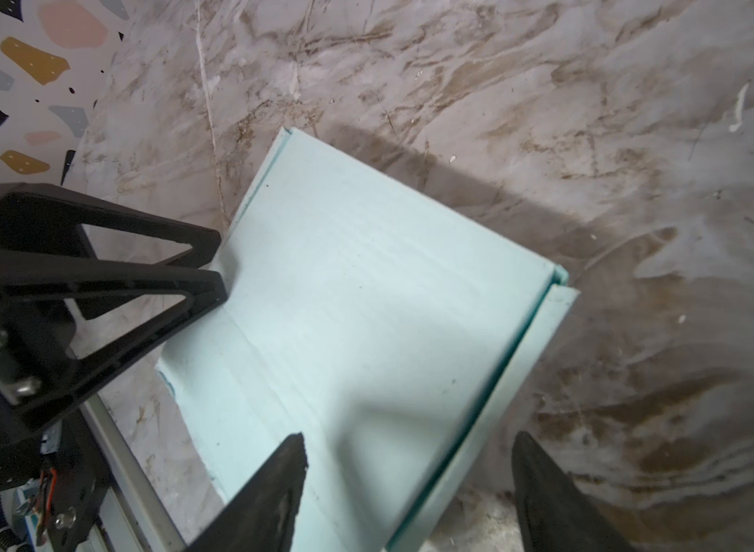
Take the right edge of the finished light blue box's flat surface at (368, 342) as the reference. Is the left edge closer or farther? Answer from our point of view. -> Farther.
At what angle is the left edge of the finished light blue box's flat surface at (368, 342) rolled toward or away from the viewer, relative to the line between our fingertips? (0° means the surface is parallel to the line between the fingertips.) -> 25 degrees away.
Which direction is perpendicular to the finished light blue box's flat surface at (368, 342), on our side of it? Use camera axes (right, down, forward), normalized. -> [-0.51, -0.25, -0.83]
